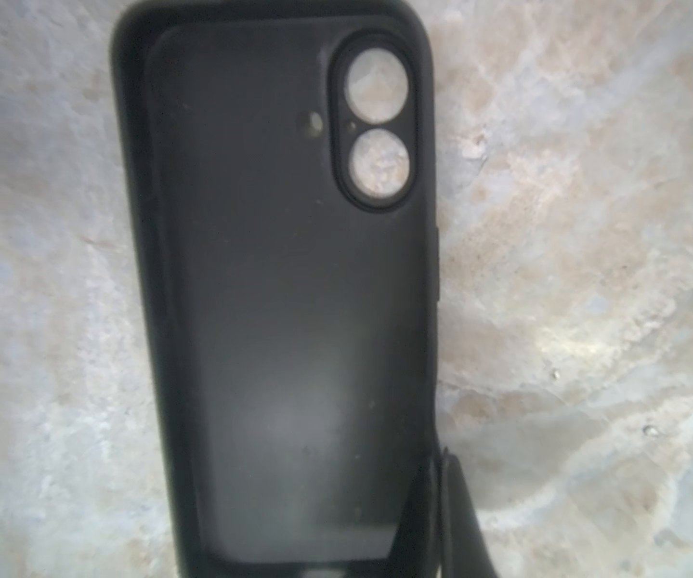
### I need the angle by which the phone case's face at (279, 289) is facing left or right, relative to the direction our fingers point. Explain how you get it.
Normal (right, down, forward): (-0.29, 0.17, -0.94)
Fingers: (0.23, -0.45, 0.86)
Result: 2 degrees left

